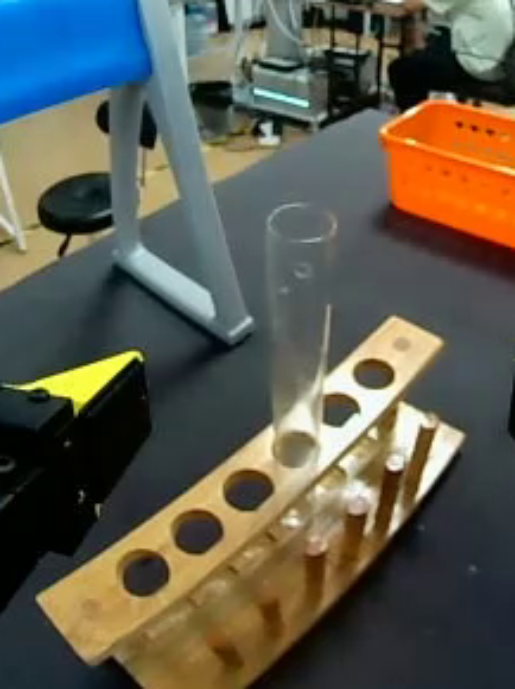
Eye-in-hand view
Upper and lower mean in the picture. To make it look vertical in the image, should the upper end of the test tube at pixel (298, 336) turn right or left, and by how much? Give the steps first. Ends: upper (302, 203); lower (294, 469)
Result: Turn it left by 2 deg
